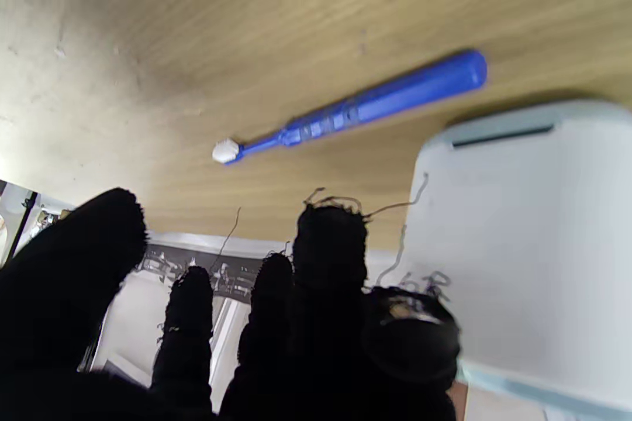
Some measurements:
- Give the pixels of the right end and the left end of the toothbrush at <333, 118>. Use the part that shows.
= <487, 62> and <213, 162>
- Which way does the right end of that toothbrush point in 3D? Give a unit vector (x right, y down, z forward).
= x=0.71, y=-0.04, z=-0.71
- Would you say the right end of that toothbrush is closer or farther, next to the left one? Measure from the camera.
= Closer
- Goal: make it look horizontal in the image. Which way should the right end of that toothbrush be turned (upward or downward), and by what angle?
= Turn it 20° downward
